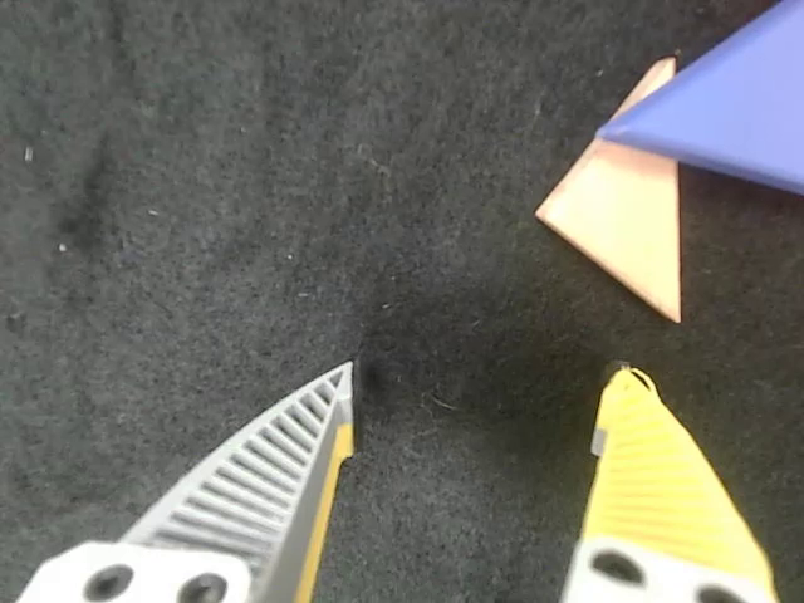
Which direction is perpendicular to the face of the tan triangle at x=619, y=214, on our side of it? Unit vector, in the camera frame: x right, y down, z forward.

(-0.01, 0.24, -0.97)

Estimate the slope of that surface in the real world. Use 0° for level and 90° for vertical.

3°

